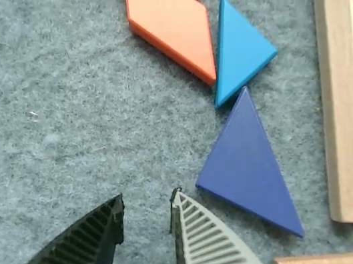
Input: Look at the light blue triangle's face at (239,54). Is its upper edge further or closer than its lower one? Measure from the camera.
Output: Further
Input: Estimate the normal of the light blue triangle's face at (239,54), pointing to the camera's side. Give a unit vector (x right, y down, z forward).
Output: (-0.01, -0.16, -0.99)
